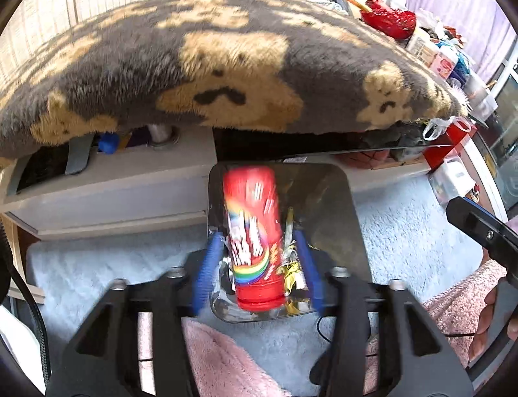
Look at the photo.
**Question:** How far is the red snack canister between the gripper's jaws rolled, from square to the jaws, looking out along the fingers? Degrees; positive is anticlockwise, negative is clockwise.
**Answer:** 4

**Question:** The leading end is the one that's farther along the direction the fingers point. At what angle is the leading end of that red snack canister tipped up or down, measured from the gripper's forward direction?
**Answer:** 69° up

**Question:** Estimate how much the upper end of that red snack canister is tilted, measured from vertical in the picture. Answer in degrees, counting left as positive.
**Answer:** 4

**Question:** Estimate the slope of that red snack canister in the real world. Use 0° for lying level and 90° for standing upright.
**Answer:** 23°

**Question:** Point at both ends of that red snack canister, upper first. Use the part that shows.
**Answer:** (x=250, y=166) and (x=260, y=311)

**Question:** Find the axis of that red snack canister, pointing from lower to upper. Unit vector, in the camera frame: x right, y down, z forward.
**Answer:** (-0.07, -1.00, 0.02)

